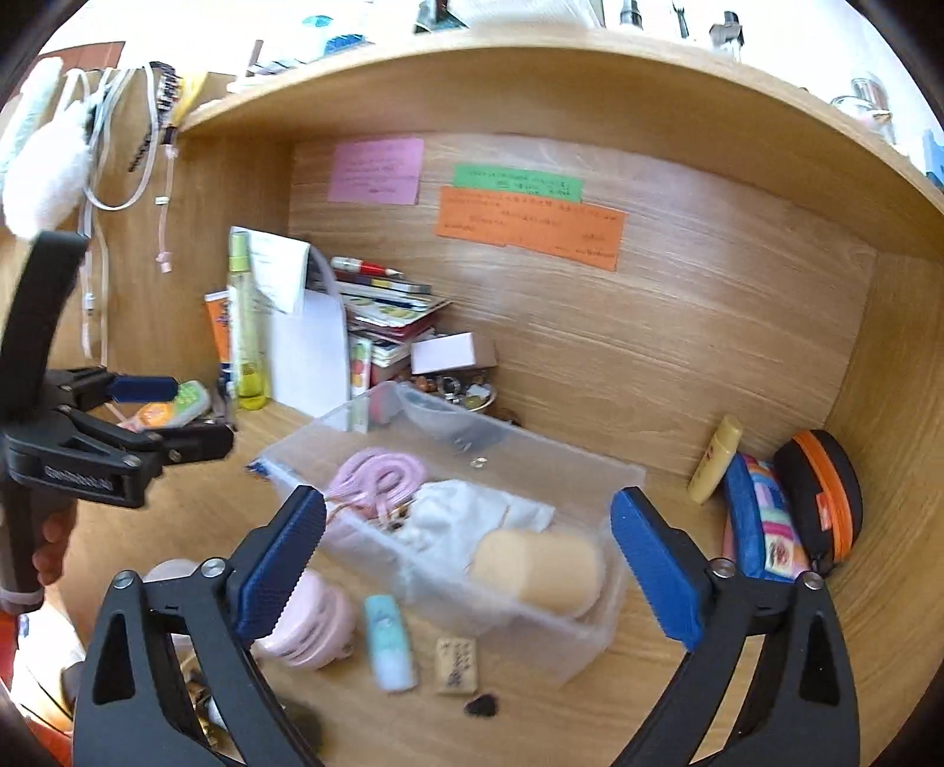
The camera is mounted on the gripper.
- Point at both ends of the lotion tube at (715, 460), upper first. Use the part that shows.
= (734, 417) and (693, 502)
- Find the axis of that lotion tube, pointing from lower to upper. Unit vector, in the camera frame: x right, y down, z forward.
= (0.10, -0.90, -0.43)
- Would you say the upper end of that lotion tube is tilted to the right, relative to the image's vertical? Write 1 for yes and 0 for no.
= 1
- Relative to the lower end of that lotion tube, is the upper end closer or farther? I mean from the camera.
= closer
